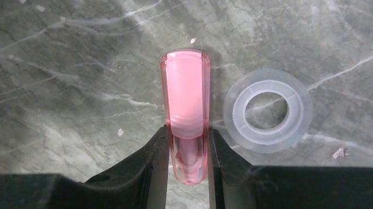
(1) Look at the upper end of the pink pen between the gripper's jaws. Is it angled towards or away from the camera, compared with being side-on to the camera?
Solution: towards the camera
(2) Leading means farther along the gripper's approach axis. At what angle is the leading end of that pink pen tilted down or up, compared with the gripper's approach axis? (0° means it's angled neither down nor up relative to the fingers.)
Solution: 61 degrees up
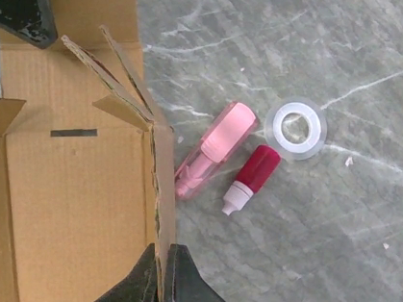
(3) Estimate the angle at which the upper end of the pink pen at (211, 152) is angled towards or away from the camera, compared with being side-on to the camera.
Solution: 11 degrees away from the camera
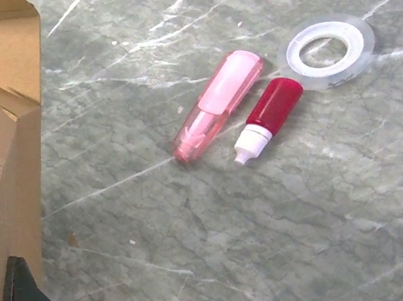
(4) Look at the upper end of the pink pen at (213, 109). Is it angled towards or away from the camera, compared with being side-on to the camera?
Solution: away from the camera
